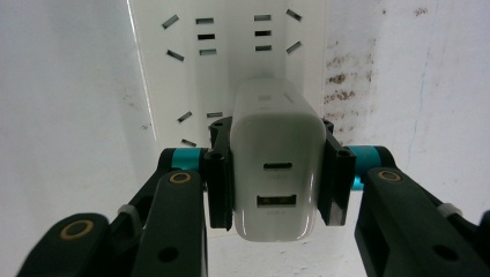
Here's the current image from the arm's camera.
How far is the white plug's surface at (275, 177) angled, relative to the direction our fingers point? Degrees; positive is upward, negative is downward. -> -3
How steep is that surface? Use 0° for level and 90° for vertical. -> 6°
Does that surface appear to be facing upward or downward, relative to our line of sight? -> down
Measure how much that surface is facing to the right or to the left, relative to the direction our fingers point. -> right by 2°
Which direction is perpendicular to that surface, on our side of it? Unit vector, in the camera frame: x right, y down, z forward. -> (0.04, 0.35, -0.94)
